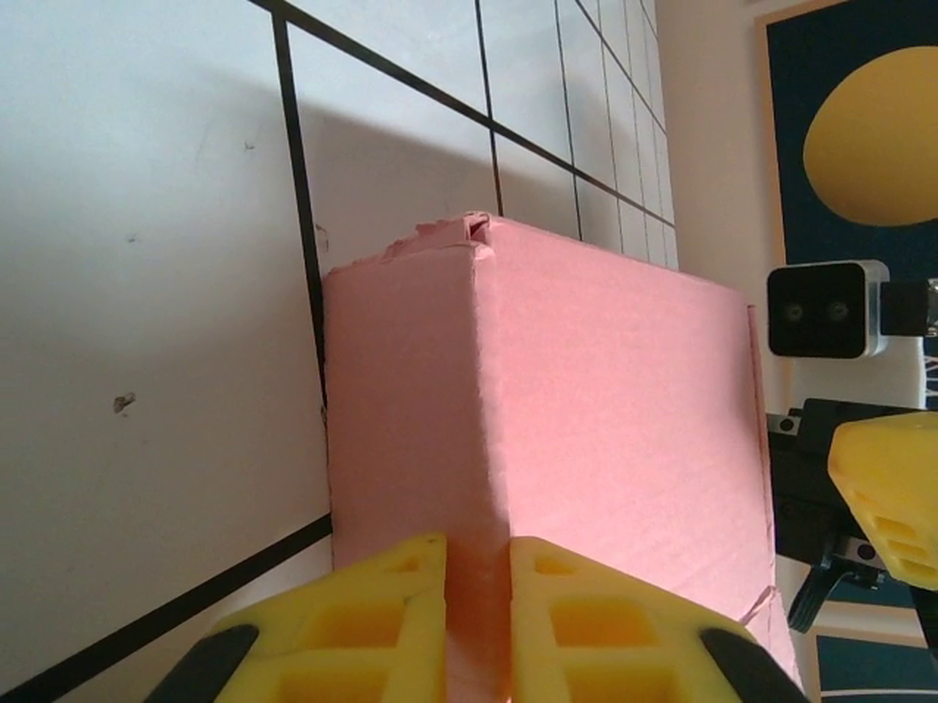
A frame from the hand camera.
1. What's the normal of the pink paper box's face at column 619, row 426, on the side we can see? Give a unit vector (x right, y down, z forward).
(0.75, -0.08, -0.66)
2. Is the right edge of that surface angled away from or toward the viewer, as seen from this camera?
away from the viewer
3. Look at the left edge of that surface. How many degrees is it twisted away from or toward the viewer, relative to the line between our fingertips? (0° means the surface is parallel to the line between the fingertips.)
49° toward the viewer
